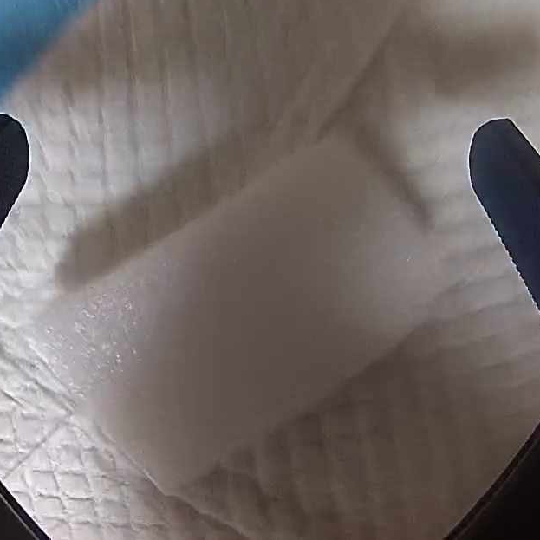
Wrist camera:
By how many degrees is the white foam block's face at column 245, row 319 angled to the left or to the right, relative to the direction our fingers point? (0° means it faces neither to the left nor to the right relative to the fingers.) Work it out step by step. Normal (right, down, forward): (0.07, 0.06, -1.00)
Fingers: (-0.04, -0.73, 0.69)
Result: 1° right
